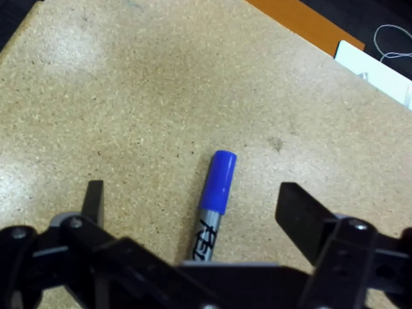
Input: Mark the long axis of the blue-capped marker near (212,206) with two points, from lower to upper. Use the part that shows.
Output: (198,262) and (226,151)
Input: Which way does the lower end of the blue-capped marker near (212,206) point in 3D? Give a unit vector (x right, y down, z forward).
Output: [-0.24, 0.91, -0.33]
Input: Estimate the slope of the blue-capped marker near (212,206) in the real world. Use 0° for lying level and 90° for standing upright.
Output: 1 degree
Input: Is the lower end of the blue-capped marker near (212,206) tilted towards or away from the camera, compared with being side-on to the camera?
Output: towards
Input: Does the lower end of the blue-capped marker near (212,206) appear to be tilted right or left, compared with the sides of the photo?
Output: left
